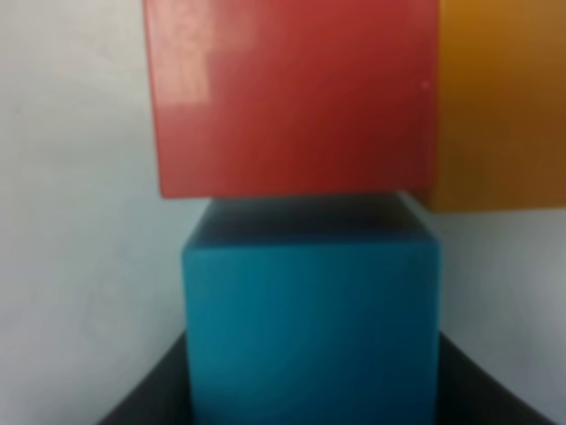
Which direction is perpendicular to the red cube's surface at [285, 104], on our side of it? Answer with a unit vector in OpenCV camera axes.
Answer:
[0.03, 0.21, -0.98]
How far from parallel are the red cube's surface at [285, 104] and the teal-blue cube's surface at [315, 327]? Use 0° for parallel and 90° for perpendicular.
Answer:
2 deg
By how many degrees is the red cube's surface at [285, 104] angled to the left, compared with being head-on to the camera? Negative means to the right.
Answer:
-2
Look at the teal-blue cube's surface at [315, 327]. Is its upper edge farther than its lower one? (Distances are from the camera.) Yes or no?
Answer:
no
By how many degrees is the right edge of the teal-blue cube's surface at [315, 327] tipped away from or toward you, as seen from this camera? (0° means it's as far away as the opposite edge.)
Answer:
3 deg away from me
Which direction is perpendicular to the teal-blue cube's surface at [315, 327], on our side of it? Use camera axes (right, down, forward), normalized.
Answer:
[0.00, 0.24, -0.97]
